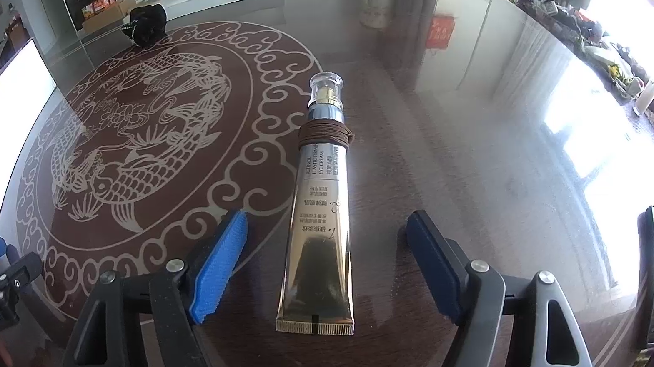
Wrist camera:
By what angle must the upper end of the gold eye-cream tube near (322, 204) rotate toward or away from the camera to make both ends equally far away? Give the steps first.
Ends: upper (329, 72); lower (315, 335)
Axis, lower to upper (right, down, forward): x=0.04, y=-0.93, z=0.38
Result: turn it 23 deg toward the camera
